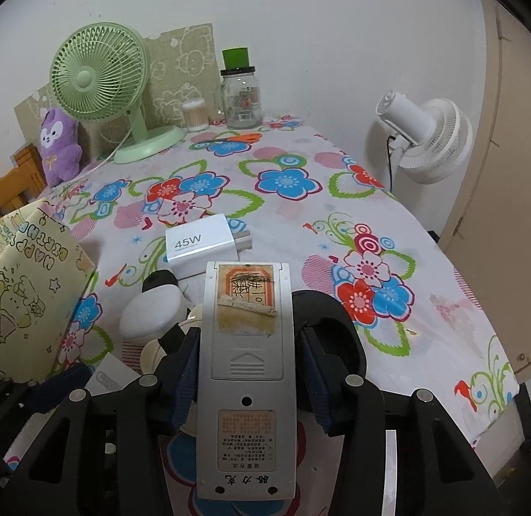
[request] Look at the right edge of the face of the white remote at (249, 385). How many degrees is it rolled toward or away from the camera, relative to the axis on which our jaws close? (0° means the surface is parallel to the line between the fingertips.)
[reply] 0°.
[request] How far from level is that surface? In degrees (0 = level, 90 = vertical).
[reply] 11°.
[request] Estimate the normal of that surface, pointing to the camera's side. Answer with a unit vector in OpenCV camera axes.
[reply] x=0.05, y=-0.57, z=-0.82
